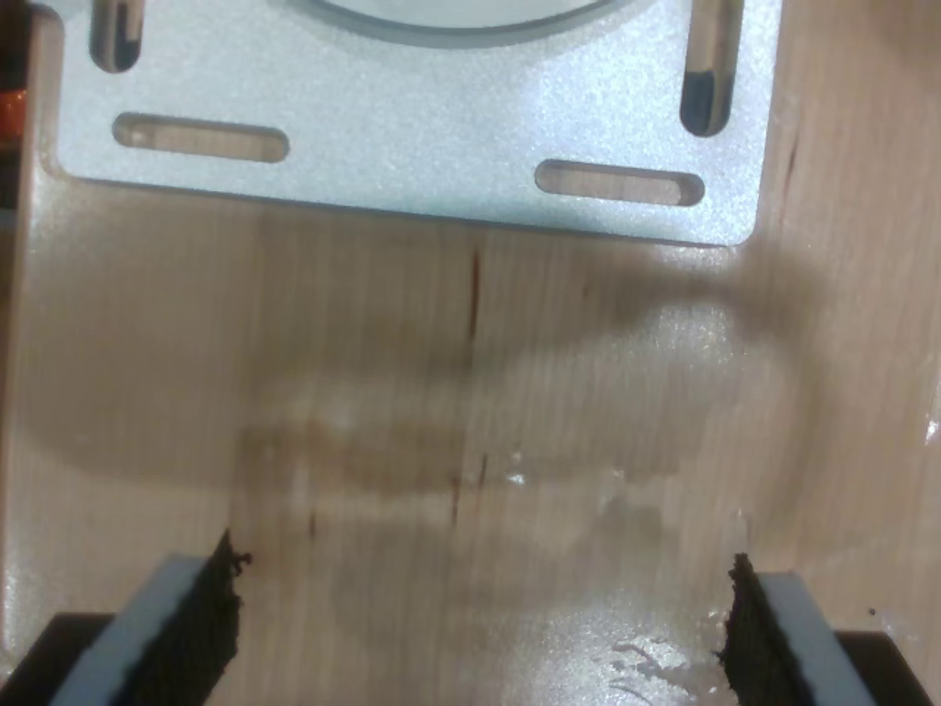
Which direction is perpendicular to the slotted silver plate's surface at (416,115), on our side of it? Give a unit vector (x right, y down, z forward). x=0.02, y=0.14, z=-0.99
